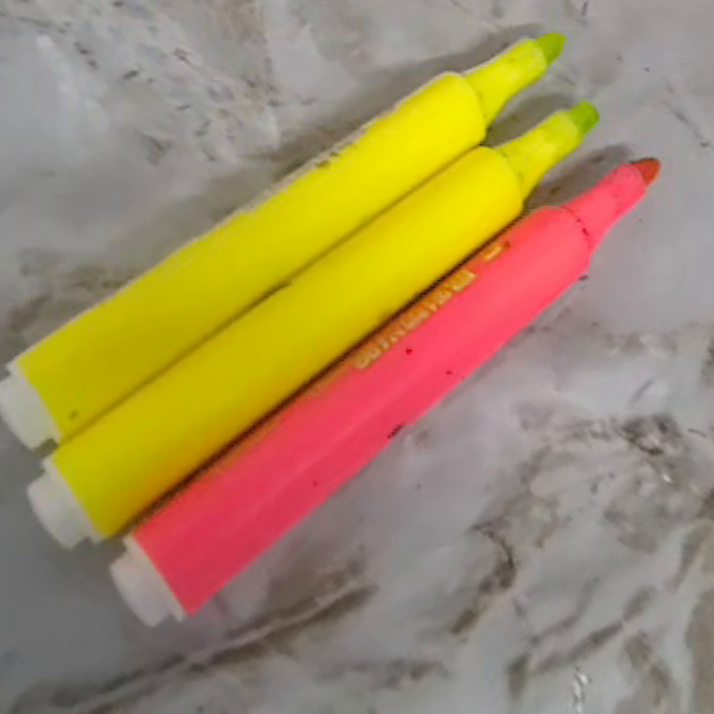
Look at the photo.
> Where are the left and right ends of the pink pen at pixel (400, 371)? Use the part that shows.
(126, 602) and (653, 157)
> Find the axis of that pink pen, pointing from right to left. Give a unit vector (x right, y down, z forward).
x=-0.77, y=0.58, z=-0.26
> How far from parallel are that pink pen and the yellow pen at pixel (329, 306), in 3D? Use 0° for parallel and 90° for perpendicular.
0°
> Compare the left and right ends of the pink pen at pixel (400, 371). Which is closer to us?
the left end
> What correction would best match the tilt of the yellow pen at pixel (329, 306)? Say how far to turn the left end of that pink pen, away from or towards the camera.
0°
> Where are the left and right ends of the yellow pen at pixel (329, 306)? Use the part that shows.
(44, 527) and (591, 103)
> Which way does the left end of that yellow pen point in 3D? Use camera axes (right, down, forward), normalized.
x=-0.77, y=0.58, z=-0.26
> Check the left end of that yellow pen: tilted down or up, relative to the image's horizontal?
down
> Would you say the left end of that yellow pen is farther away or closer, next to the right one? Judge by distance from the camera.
closer
